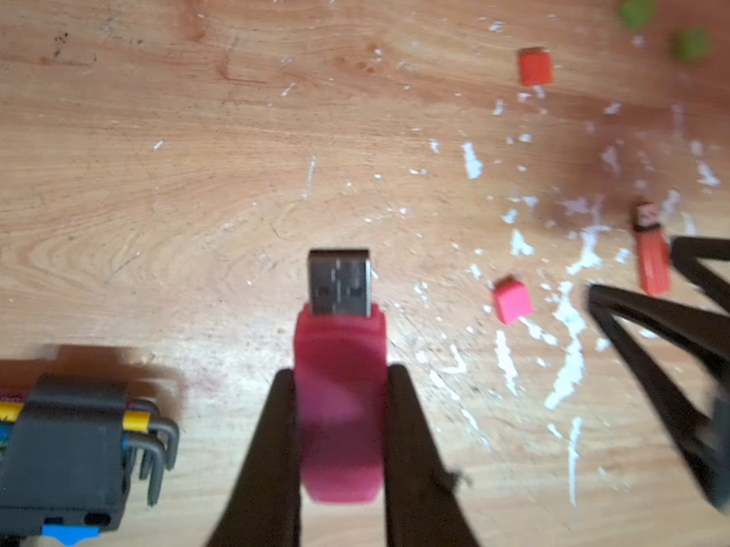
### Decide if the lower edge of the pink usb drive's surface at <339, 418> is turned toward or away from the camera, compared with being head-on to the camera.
away

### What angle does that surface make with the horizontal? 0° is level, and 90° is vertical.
19°

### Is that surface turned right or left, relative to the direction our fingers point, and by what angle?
left by 1°

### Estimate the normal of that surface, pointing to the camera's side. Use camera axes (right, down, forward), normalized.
x=0.02, y=0.46, z=-0.89

